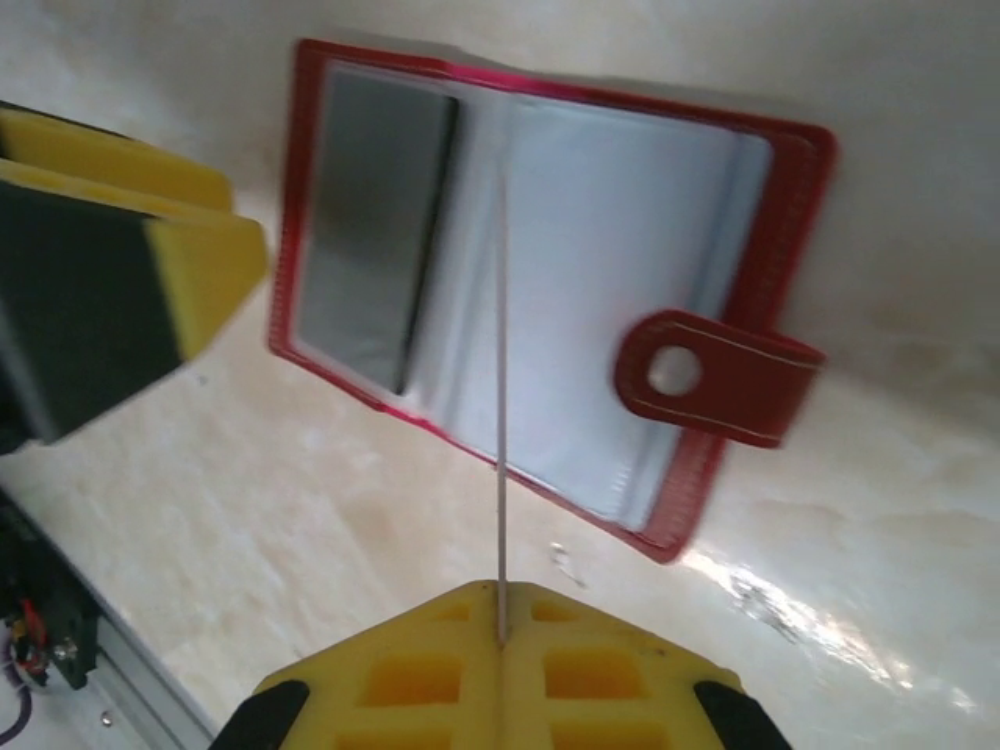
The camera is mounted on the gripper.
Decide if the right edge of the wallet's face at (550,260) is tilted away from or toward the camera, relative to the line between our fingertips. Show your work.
Normal (right, down, forward): x=-0.54, y=0.14, z=-0.83
Line between the fingertips: x=1.00, y=0.00, z=0.00
Result: Toward

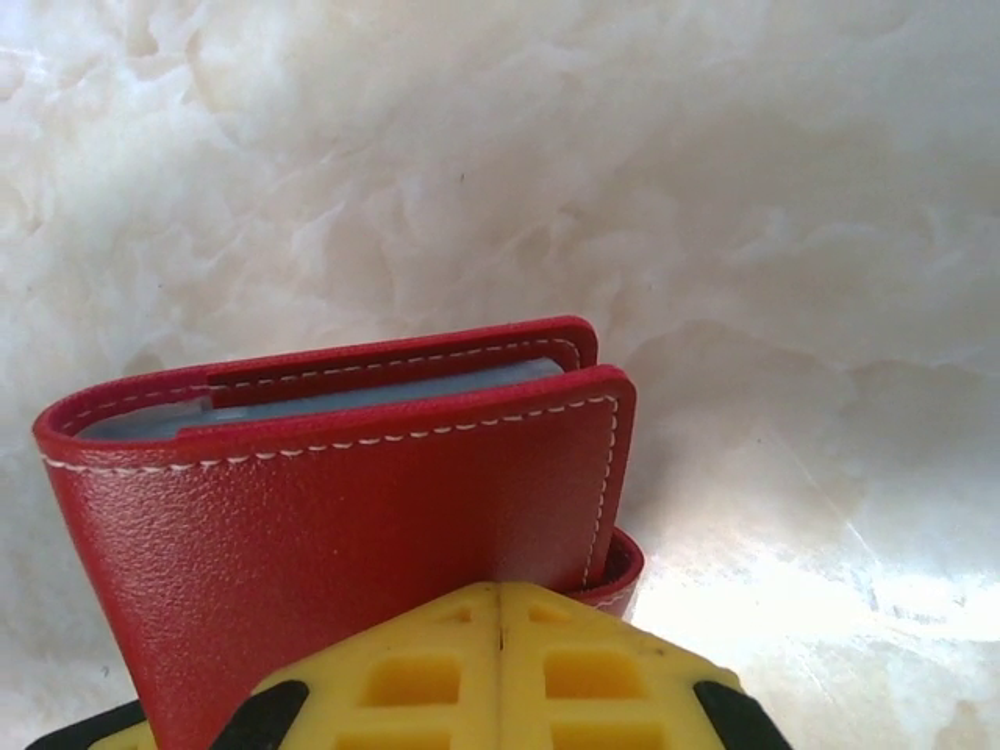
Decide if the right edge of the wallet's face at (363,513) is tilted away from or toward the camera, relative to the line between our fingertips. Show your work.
Normal (right, down, forward): x=0.26, y=0.46, z=-0.85
Line between the fingertips: x=1.00, y=0.00, z=0.00
Result: Away

